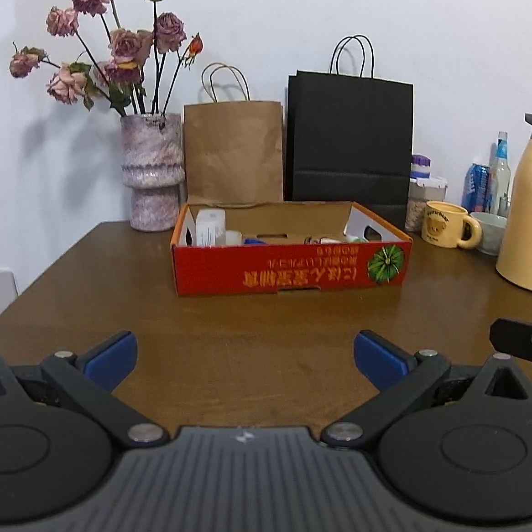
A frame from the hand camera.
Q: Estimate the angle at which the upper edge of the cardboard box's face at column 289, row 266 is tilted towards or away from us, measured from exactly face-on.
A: 28 degrees towards us
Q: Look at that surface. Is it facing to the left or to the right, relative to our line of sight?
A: To the right
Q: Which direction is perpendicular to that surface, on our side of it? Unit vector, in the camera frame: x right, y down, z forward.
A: (0.15, 0.46, -0.88)
